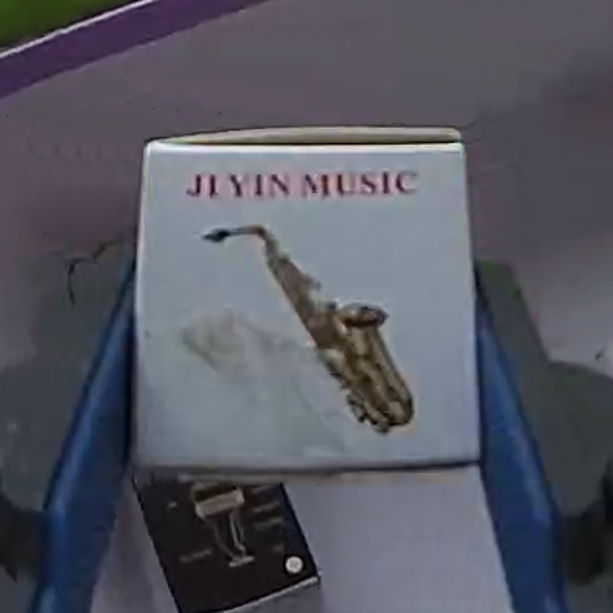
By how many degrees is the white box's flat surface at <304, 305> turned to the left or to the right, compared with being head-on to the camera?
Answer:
to the left by 1°
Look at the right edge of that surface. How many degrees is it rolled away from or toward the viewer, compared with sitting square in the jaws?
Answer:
toward the viewer by 1°
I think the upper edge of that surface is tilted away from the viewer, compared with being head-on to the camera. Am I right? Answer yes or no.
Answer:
yes
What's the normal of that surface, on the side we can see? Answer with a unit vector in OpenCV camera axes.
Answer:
[-0.02, -0.21, -0.98]
